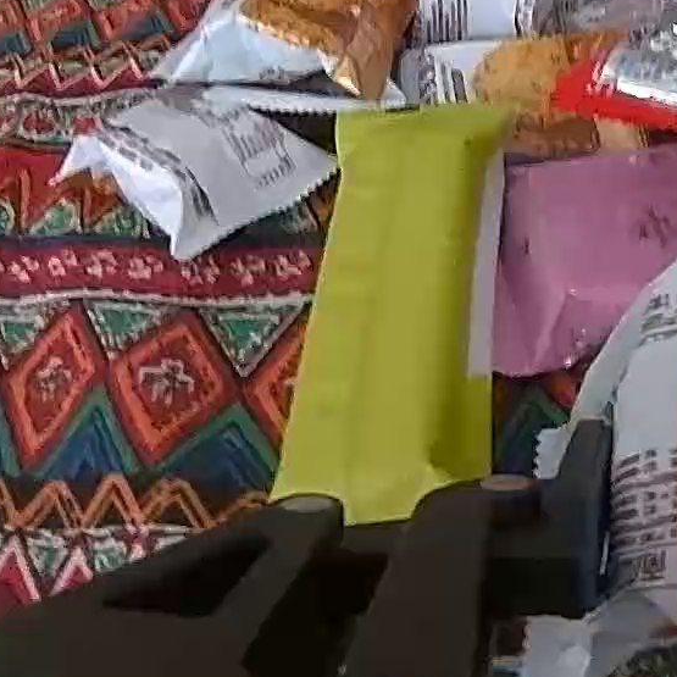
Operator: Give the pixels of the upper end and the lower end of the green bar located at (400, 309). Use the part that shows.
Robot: (437, 91) and (373, 528)
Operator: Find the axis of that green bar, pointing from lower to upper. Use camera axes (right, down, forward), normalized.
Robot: x=0.16, y=-0.79, z=0.60
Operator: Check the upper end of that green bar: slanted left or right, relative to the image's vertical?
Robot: right
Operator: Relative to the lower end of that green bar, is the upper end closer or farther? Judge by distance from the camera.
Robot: farther
